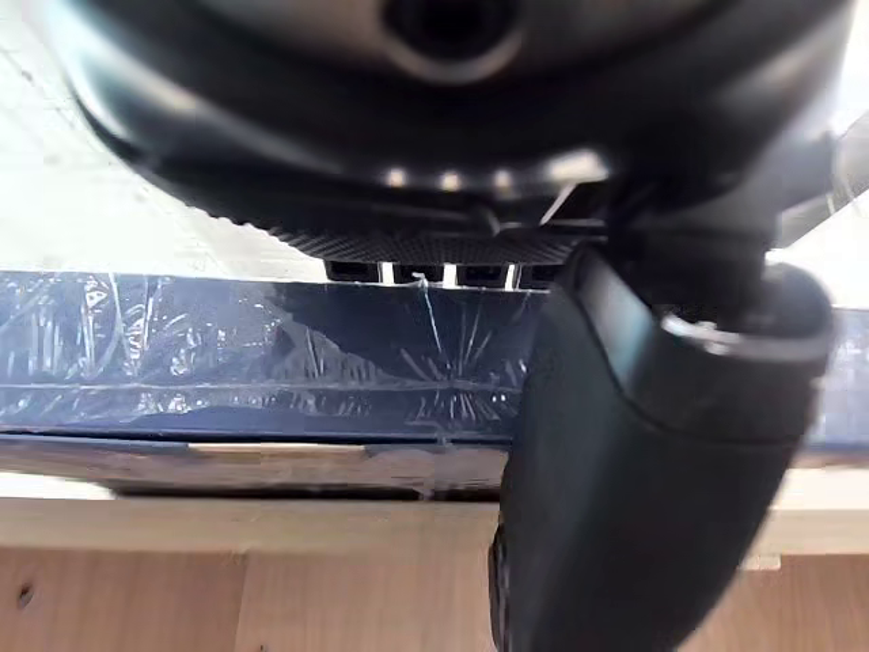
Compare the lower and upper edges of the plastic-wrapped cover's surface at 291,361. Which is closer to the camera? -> Lower.
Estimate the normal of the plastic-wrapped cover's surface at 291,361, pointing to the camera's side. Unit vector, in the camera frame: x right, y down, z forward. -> (-0.07, -0.46, -0.88)
